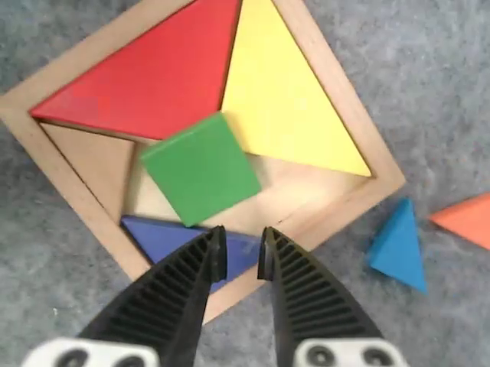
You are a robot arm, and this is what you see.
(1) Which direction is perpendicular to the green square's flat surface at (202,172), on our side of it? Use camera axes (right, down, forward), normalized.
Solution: [0.02, 0.30, -0.95]
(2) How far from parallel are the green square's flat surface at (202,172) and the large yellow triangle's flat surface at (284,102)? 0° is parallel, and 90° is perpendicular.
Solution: 10°
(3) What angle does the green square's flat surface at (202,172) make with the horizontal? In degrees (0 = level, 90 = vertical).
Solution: 11°
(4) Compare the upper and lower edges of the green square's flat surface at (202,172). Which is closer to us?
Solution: Upper
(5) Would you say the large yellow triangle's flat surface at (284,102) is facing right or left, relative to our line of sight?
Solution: Right
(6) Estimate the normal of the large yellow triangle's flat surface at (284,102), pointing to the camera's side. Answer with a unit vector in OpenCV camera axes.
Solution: [0.11, 0.15, -0.98]
